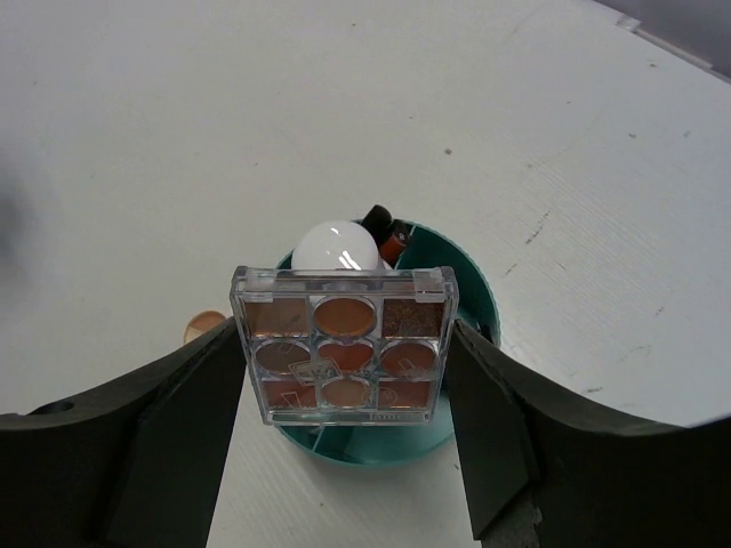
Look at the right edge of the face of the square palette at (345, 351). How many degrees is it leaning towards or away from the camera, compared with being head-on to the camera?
towards by 3°
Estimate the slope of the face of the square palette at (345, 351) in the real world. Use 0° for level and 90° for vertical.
61°
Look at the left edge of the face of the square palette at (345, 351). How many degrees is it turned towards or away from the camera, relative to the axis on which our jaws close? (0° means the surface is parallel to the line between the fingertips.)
0°
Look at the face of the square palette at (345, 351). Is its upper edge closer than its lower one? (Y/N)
Y
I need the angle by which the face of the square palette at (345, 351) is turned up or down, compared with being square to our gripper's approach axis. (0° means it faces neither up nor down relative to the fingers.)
up by 13°
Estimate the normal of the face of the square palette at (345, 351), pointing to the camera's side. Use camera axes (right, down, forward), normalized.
(0.00, 0.60, -0.80)
